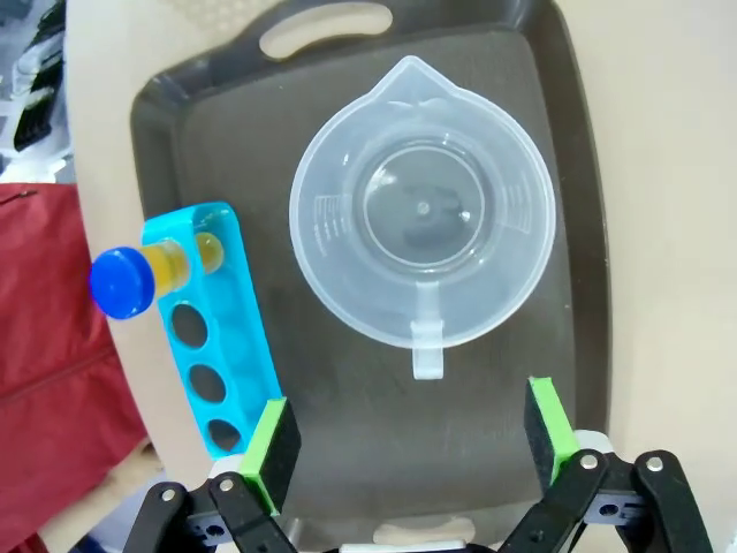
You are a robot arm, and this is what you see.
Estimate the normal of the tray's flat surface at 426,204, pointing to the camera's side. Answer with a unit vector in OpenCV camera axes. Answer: x=-0.14, y=0.21, z=-0.97
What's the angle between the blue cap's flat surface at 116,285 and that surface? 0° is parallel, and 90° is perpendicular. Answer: 8 degrees
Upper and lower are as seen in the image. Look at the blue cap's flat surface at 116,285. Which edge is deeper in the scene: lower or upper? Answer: Lower
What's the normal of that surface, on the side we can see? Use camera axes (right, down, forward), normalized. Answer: x=-0.01, y=0.17, z=-0.99
